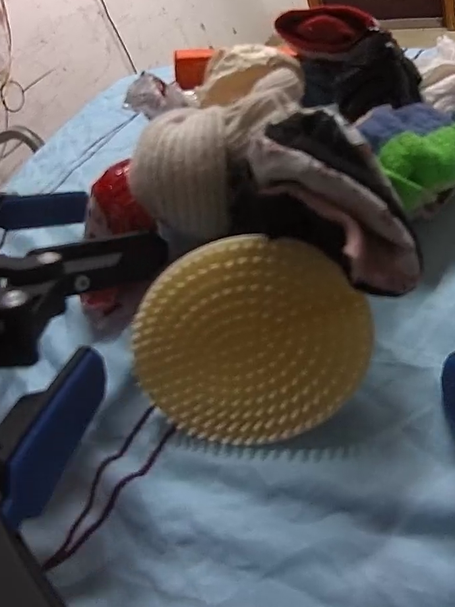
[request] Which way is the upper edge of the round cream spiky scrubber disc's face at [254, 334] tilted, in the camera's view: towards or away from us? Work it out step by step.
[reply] Normal (right, down, forward): x=-0.21, y=0.18, z=-0.96
Result: towards us
